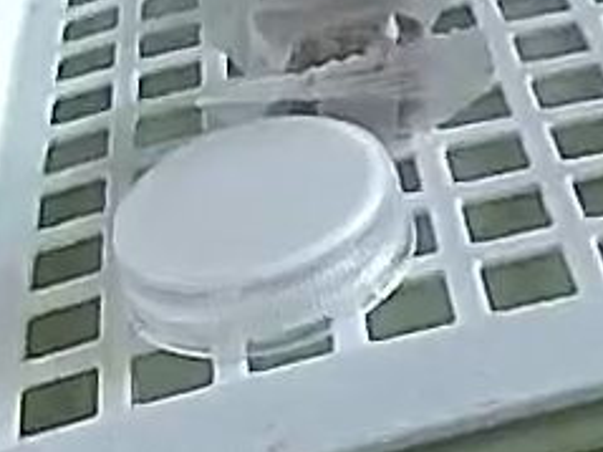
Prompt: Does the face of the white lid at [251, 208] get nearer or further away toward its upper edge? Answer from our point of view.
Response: Further away

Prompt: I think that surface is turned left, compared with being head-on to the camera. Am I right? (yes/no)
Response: Yes

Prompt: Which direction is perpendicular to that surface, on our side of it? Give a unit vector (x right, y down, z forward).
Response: x=-0.21, y=-0.77, z=-0.61

